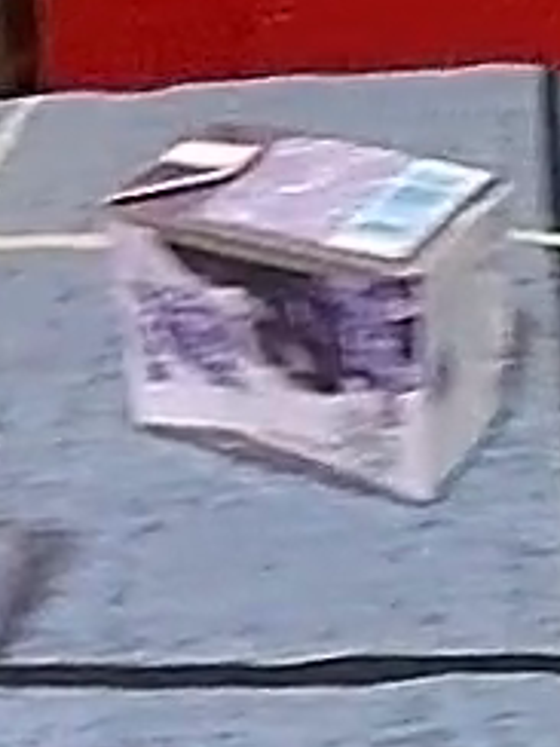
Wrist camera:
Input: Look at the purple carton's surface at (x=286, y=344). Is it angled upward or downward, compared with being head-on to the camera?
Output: down
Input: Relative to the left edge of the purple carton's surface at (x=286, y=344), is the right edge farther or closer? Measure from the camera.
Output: closer
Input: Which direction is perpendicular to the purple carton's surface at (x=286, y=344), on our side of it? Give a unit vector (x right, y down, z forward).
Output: (-0.56, 0.54, -0.63)
